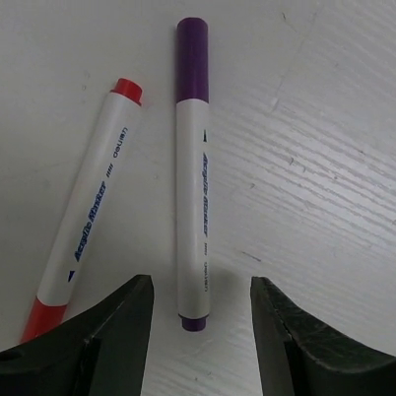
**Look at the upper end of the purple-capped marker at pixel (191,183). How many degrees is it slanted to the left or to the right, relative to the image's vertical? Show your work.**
Ends: upper (192,18); lower (191,331)
Result: 0°

